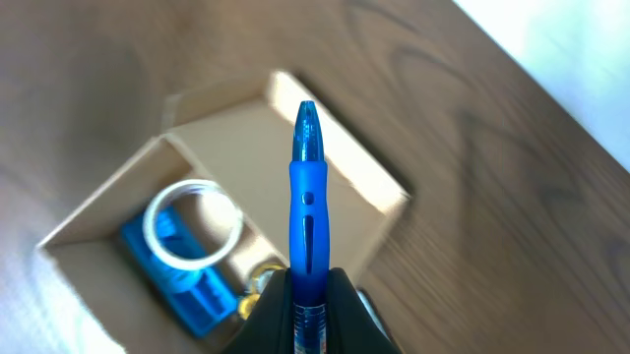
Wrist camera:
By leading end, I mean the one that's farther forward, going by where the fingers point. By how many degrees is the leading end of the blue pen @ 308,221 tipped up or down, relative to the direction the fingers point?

up by 62°

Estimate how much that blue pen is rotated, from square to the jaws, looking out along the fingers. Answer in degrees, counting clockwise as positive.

-1

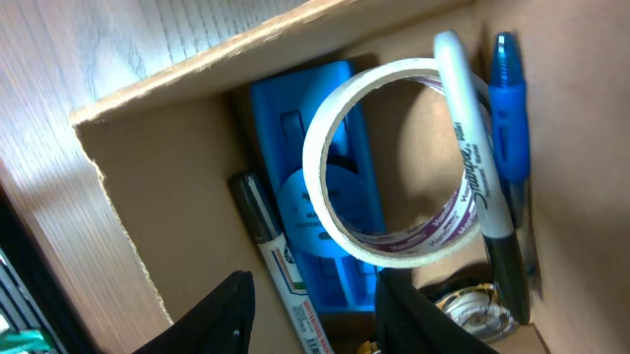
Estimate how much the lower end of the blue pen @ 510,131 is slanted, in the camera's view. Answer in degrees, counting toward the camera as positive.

-30

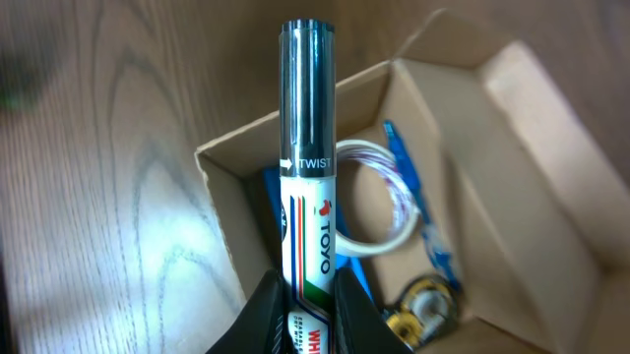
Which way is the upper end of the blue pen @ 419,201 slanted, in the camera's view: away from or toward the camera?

toward

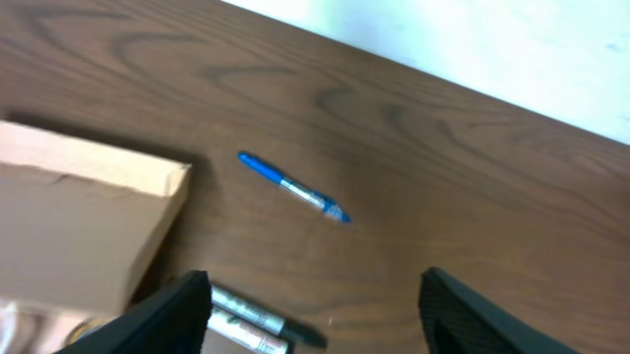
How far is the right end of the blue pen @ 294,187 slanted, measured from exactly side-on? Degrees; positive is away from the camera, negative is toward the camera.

6

